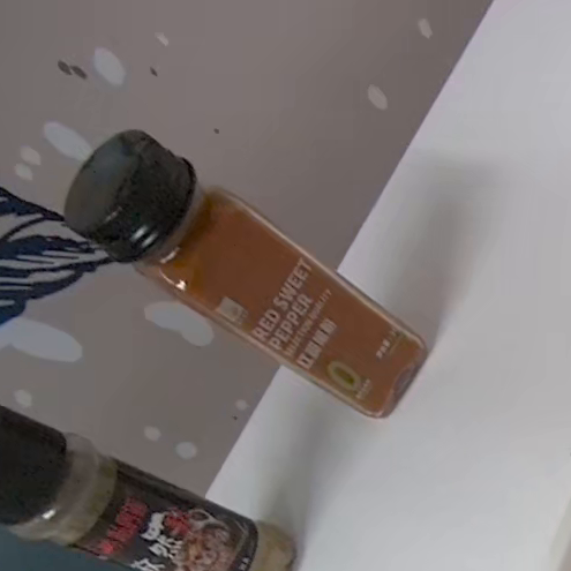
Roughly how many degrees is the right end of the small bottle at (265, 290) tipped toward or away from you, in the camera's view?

21 deg away from me

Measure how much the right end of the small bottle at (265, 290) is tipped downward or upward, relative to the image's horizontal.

34 deg downward

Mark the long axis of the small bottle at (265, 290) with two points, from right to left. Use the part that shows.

(408, 386) and (82, 166)

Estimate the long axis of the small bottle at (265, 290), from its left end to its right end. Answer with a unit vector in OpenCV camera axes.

(0.77, 0.52, 0.37)

